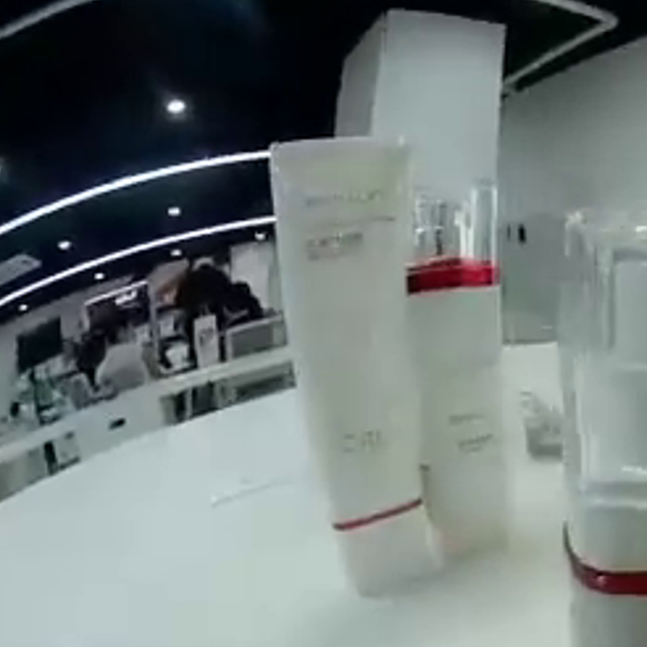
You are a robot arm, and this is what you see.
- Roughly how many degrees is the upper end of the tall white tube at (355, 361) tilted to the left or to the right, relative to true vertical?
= To the left by 2°.
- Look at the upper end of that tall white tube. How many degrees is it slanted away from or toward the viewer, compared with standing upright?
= Away from the viewer by 1°.
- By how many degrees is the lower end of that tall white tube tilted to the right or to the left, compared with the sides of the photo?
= To the right by 7°.
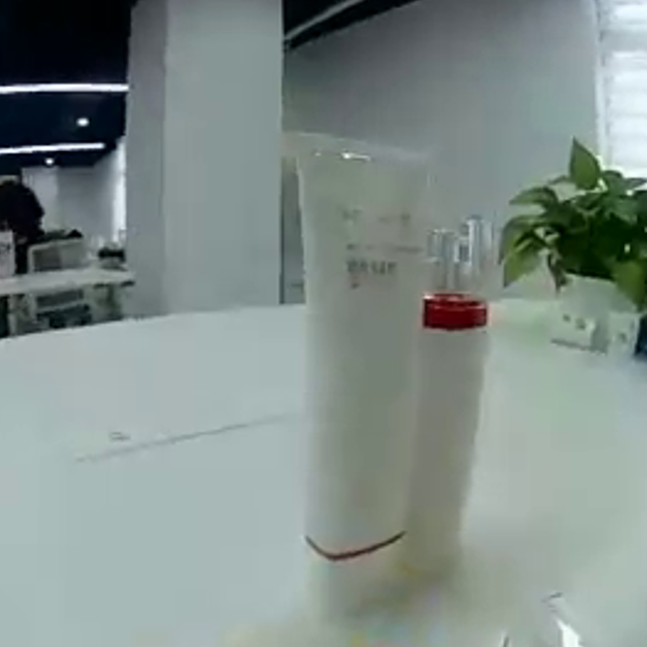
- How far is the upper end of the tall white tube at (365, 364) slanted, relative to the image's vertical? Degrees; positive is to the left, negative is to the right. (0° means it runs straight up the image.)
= -1
